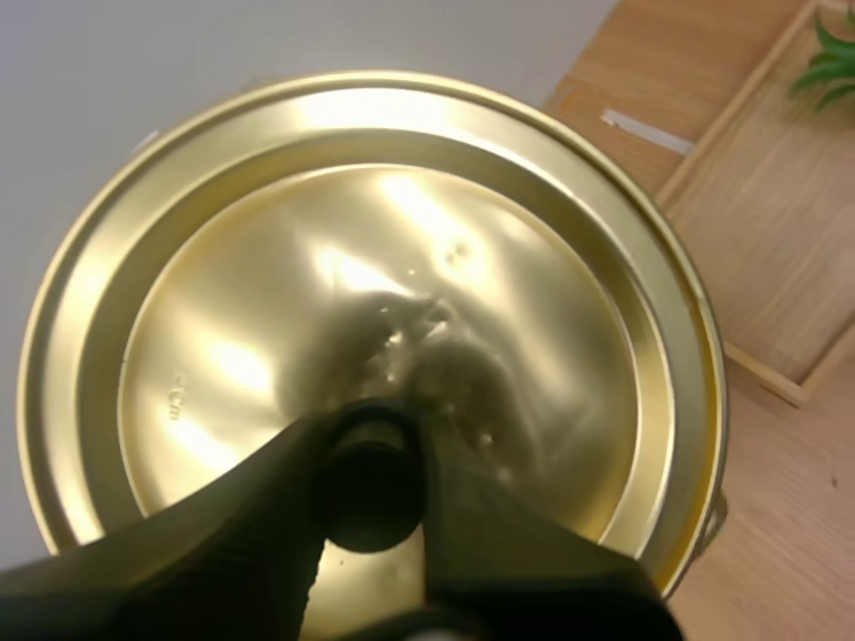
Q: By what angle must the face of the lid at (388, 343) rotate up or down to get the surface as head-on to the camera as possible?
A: turn it 7° up
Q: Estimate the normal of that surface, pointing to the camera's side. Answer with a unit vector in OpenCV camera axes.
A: [-0.01, 0.08, -1.00]
